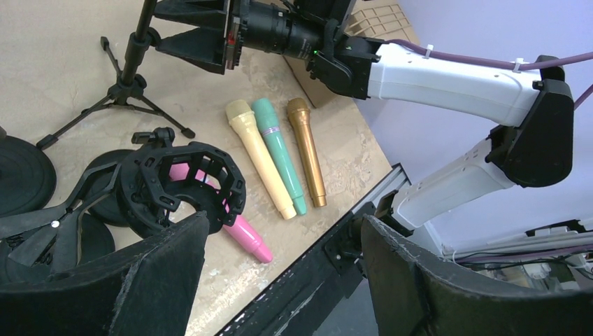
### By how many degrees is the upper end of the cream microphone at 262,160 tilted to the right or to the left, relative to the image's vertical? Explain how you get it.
Ends: upper 232,101; lower 291,218
Result: 27° left

